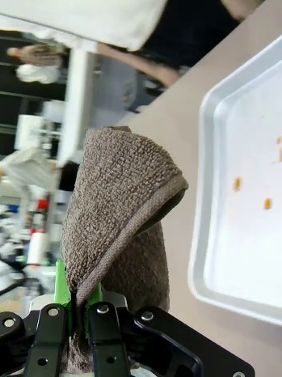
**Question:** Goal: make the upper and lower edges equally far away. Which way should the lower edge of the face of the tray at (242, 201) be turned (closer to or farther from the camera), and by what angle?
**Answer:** turn it farther from the camera by 12 deg

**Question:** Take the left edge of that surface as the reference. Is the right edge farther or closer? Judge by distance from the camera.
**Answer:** closer

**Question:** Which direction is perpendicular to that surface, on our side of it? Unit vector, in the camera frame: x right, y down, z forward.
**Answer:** [-0.90, -0.16, -0.42]

